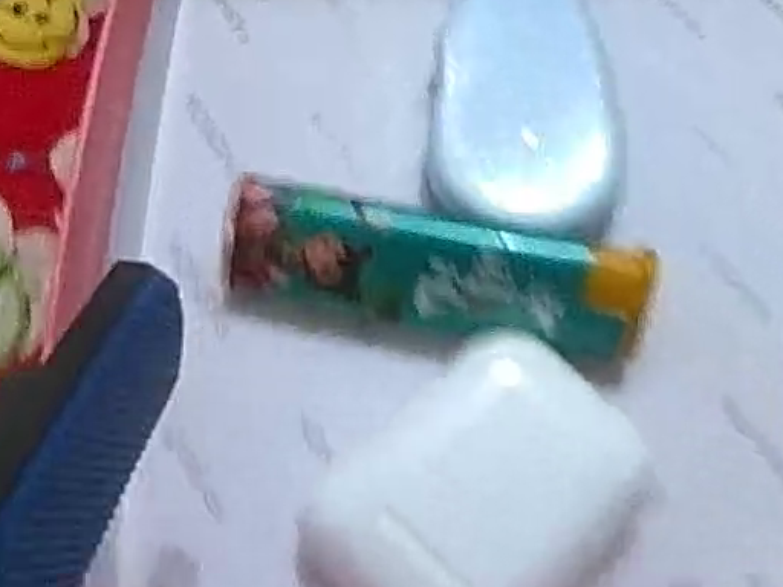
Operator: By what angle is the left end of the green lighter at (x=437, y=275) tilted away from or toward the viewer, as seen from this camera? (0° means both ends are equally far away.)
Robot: away by 3°
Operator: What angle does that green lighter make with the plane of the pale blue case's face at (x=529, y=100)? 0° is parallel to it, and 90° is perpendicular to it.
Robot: 1°
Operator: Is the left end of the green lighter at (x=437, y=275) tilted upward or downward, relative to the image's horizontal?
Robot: up
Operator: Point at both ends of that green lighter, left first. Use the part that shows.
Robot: (x=229, y=223) and (x=647, y=317)
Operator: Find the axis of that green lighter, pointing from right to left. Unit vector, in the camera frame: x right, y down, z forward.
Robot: [-0.97, -0.23, 0.09]
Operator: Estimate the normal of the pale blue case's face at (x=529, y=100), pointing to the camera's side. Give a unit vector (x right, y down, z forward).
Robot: [0.01, -0.36, -0.93]
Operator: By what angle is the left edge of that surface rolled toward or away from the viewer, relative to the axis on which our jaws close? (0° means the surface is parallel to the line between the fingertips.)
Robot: toward by 5°
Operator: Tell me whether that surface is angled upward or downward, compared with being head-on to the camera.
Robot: up
